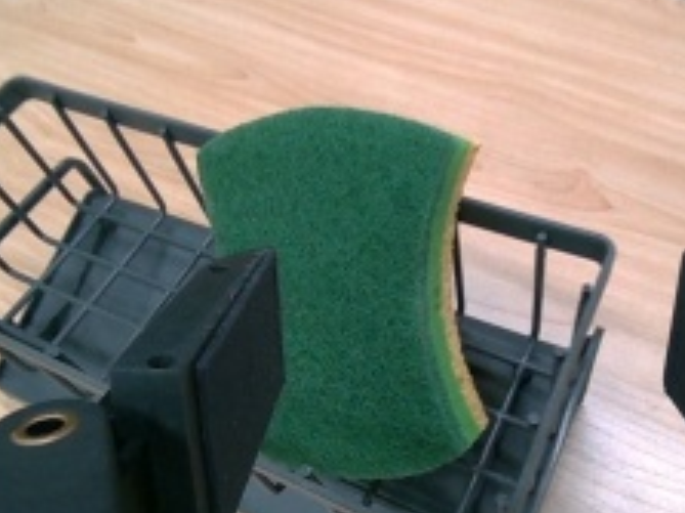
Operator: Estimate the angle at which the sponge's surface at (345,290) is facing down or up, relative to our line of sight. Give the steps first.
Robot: Normal (right, down, forward): (-0.44, 0.09, -0.89)
Result: down by 9°
